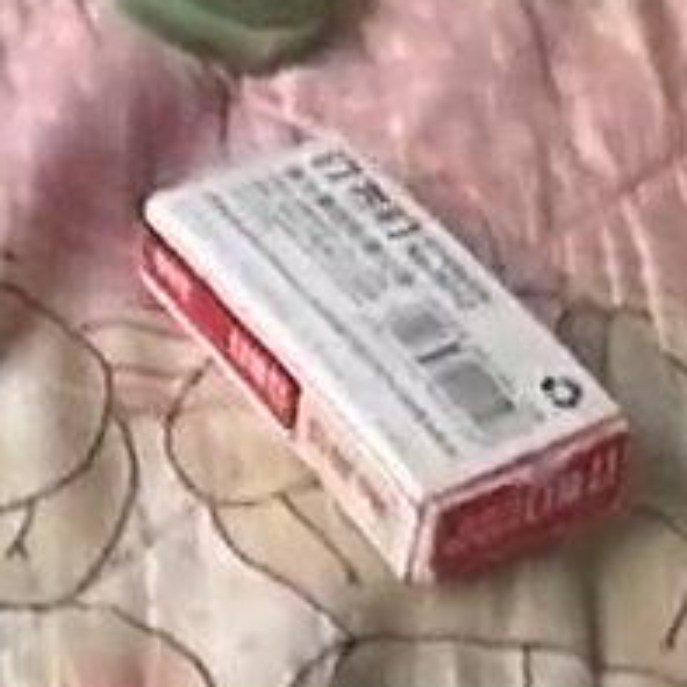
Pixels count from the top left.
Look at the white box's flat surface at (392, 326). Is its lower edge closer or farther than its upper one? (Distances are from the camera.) Closer.
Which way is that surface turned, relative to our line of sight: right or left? Right.
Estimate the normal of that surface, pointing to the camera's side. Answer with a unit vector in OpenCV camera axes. [0.11, -0.75, -0.65]
